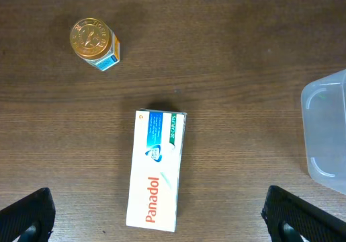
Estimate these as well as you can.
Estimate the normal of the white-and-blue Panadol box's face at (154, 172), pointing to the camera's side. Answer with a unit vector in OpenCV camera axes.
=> x=0.02, y=-0.04, z=-1.00
